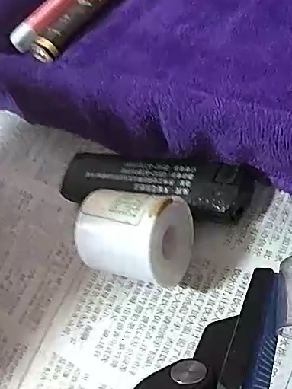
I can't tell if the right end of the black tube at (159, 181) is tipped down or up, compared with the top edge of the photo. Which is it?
down

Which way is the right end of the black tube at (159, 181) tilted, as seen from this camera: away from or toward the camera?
toward

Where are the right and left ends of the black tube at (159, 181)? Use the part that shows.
(256, 195) and (63, 165)

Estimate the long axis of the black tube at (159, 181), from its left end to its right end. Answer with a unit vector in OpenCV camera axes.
(0.82, 0.14, -0.55)

